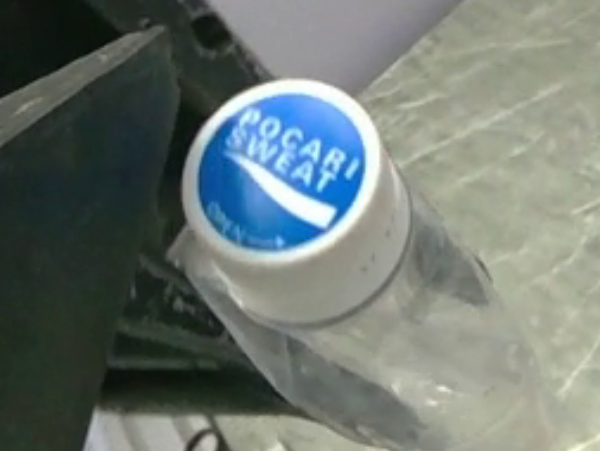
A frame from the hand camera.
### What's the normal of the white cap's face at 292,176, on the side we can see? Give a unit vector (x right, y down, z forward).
(-0.21, -0.24, -0.95)

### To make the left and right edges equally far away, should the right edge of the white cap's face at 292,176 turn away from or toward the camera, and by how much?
turn it away from the camera by 13 deg

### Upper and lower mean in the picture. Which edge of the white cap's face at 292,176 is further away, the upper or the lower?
upper

